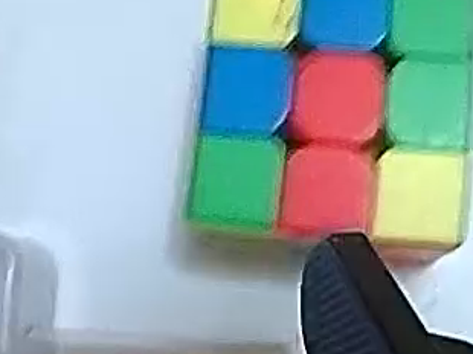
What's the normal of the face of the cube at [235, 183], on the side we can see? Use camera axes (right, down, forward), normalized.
(-0.10, -0.13, -0.99)
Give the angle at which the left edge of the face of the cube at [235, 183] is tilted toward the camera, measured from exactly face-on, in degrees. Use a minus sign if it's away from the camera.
-6
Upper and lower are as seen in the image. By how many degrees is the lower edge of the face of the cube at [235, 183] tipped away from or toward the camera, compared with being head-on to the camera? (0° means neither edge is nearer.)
7° toward
